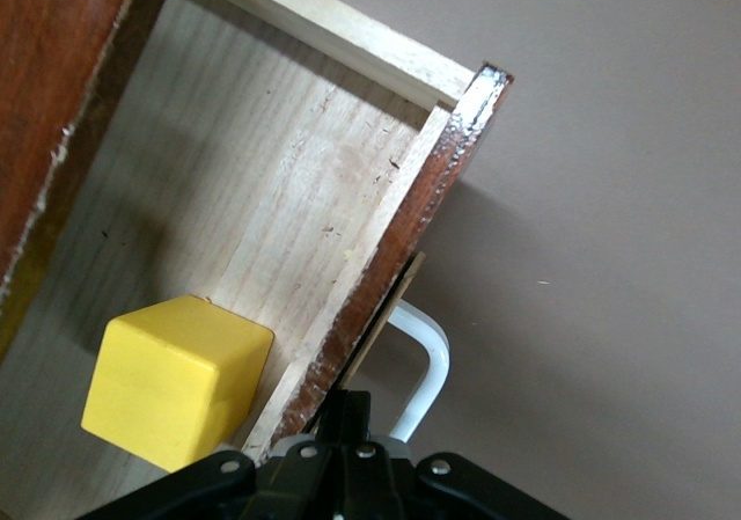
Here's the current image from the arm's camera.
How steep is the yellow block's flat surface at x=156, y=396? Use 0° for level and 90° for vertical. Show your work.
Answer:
Normal (right, down, forward): x=-0.20, y=0.13, z=-0.97
Up: x=-0.19, y=0.13, z=-0.97
Result: 1 degree
